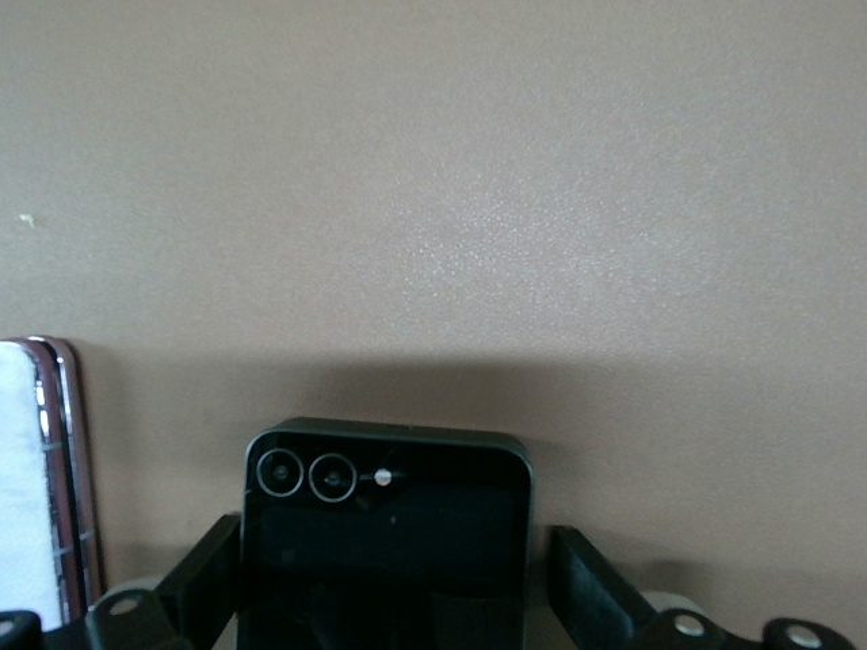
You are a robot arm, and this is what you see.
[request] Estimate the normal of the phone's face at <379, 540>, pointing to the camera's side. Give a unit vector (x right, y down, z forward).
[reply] [-0.08, -0.02, -1.00]
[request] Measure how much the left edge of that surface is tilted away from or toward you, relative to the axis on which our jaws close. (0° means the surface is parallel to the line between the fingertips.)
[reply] 4° away
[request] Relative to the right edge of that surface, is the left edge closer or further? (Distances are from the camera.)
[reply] further
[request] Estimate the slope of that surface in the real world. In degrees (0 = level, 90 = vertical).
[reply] 1°
